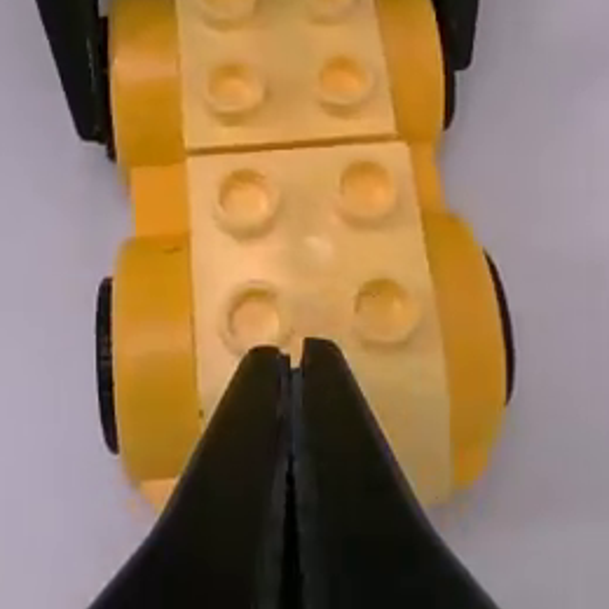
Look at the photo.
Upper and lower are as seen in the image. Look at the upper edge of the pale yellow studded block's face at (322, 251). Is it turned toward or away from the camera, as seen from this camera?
Away from the camera
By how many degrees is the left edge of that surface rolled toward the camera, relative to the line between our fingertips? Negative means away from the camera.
1
